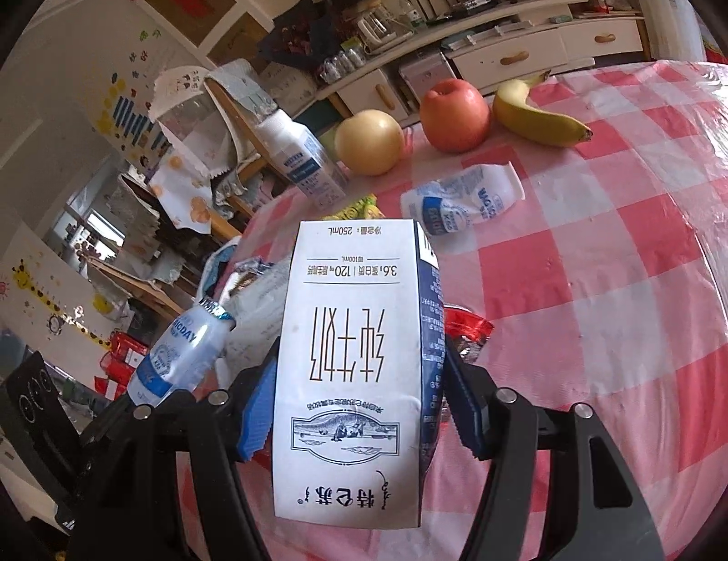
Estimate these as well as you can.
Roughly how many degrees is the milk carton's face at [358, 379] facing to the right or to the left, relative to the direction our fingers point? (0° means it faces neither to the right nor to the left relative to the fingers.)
2 degrees left.
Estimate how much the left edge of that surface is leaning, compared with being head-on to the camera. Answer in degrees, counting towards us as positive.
-3
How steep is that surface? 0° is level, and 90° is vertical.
35 degrees.
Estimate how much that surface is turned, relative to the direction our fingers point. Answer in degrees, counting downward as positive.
-40
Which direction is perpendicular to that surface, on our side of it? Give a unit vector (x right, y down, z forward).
x=-0.03, y=-0.40, z=-0.92
